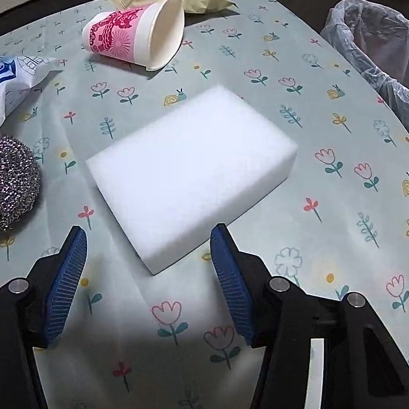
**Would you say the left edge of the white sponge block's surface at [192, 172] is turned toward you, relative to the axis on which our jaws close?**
No

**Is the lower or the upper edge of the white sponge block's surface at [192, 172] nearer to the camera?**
The lower edge

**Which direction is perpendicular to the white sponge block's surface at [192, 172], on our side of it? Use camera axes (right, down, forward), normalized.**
(0.00, -0.40, -0.92)

